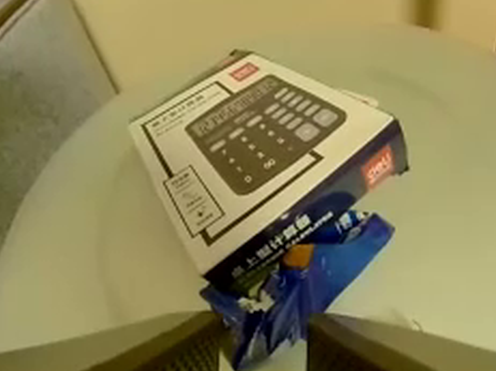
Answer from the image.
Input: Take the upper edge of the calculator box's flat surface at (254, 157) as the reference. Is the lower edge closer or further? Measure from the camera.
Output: closer
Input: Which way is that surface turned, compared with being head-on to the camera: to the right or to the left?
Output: left
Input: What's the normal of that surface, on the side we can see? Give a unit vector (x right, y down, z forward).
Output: [-0.35, -0.61, -0.71]
